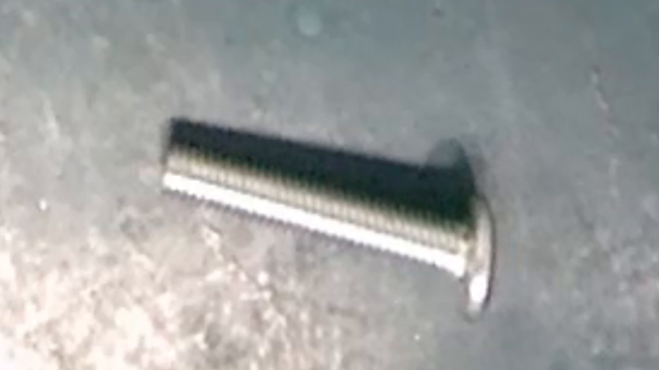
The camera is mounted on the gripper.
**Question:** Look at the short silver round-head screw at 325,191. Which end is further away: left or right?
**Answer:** Right.

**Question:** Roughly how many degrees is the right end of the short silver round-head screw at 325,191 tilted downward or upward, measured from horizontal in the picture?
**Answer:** 13° down.

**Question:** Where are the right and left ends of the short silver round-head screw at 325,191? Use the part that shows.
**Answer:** 498,230 and 160,153

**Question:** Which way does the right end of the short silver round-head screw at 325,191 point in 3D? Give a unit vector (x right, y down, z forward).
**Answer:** (0.98, 0.15, 0.16)

